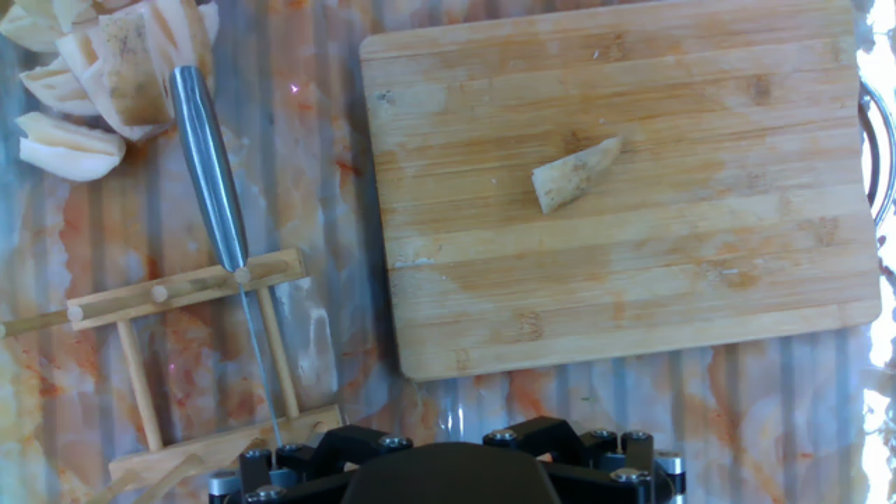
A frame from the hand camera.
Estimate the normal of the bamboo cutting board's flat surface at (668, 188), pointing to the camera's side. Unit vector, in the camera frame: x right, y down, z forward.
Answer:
x=0.02, y=0.00, z=-1.00
